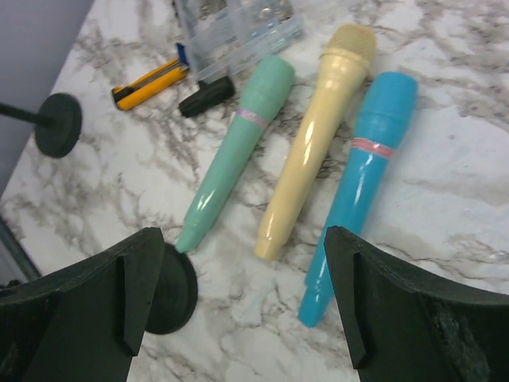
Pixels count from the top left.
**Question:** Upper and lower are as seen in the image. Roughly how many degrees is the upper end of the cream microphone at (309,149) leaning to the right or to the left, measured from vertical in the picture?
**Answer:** To the right by 23°

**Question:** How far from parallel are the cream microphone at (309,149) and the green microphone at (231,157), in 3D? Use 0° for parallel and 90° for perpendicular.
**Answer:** 7°

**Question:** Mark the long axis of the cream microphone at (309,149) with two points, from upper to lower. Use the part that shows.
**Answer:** (361,25) and (263,258)

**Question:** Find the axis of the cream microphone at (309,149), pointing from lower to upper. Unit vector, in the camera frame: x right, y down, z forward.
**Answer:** [0.37, -0.92, -0.14]

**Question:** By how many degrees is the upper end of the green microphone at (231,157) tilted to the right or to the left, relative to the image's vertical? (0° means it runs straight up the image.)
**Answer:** To the right by 28°

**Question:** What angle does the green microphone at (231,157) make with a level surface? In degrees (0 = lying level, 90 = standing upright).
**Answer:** 4°

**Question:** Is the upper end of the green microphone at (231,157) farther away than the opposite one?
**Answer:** Nope

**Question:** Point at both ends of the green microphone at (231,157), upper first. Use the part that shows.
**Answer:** (283,59) and (182,252)

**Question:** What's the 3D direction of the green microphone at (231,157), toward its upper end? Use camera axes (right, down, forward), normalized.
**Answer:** [0.47, -0.86, -0.19]

